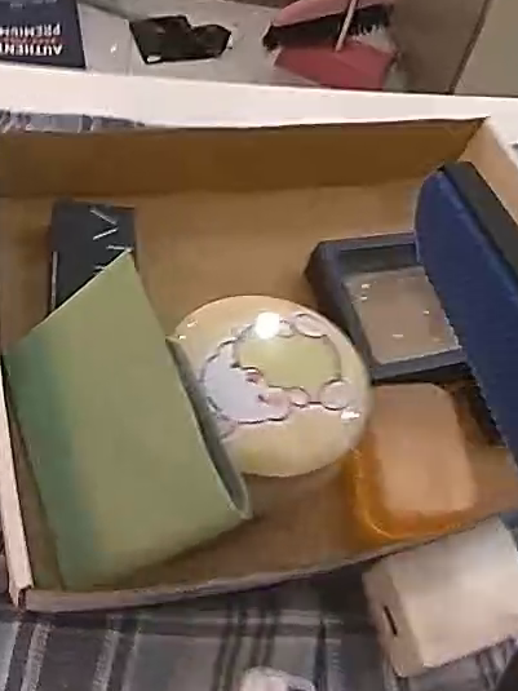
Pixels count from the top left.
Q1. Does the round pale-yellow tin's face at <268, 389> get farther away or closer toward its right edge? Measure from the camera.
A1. farther away

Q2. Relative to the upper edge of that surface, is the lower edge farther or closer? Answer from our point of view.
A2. closer

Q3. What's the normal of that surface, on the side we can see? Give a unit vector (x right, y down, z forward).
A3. (0.29, -0.49, -0.82)

